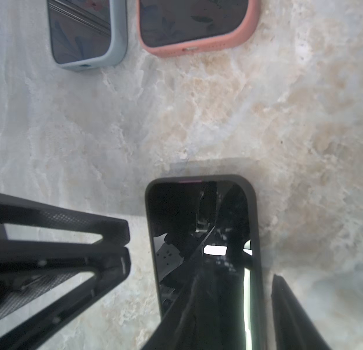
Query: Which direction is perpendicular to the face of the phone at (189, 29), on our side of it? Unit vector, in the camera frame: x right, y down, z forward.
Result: [-0.63, 0.12, -0.77]
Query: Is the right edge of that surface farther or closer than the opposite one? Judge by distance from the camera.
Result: Closer.
